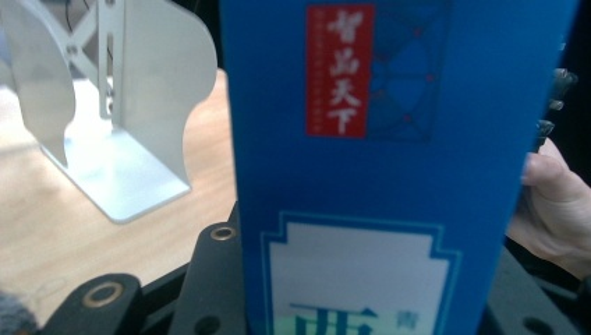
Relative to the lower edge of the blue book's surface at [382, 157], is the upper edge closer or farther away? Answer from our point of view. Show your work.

Normal (right, down, forward): (-0.13, 0.38, -0.91)
Result: closer

